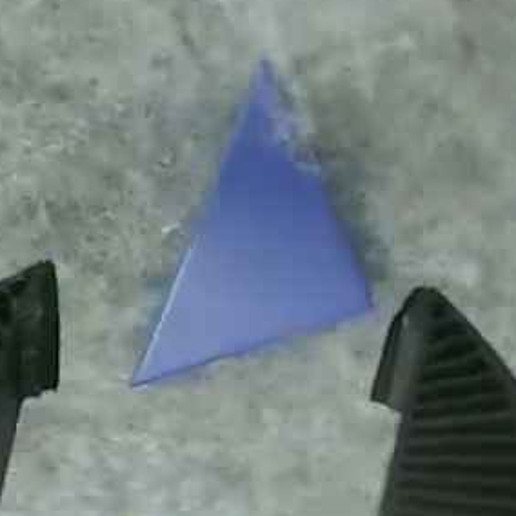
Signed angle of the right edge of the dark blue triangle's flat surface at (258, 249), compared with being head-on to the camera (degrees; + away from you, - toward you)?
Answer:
-4
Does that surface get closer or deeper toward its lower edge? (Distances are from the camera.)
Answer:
Deeper.
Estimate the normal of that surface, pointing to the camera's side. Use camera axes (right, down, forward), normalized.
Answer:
(-0.07, 0.30, -0.95)
